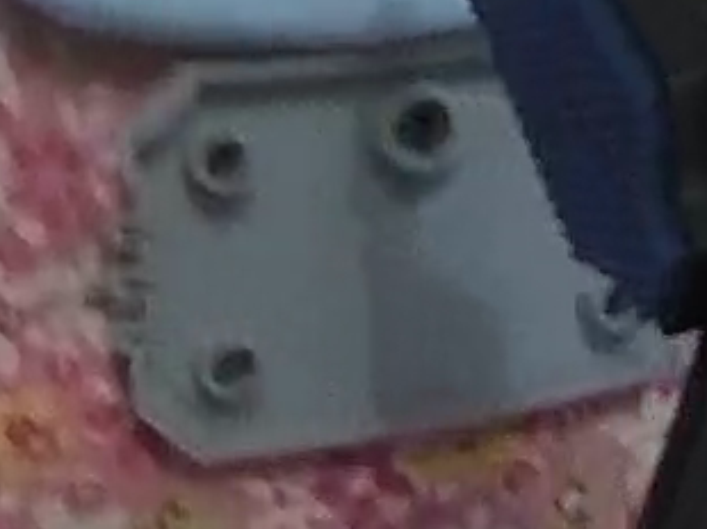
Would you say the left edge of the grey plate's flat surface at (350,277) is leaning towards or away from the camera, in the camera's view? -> Towards.
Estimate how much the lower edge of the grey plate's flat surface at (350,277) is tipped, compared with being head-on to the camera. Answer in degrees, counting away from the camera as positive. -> 3
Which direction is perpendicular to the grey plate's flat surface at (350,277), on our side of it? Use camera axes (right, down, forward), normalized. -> x=0.30, y=0.04, z=-0.95
